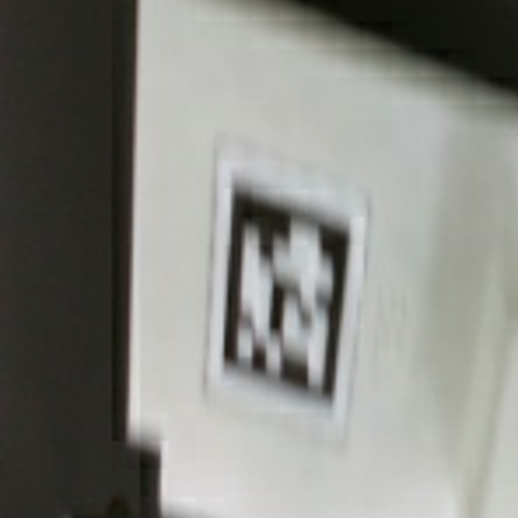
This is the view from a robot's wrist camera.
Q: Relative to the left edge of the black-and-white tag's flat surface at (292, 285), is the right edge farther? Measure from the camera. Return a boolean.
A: False
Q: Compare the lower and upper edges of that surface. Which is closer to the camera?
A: Upper
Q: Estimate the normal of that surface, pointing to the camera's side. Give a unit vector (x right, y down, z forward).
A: [-0.24, 0.35, -0.91]
